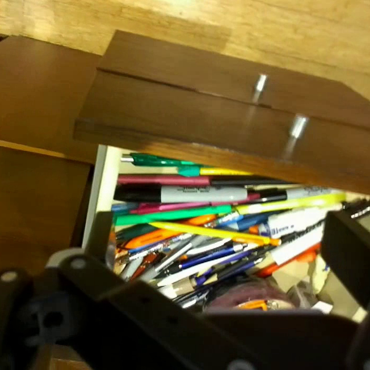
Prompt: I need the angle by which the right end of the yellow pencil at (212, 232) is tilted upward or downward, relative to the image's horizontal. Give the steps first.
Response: Ends: right (279, 242); left (149, 223)
Result: down by 9°

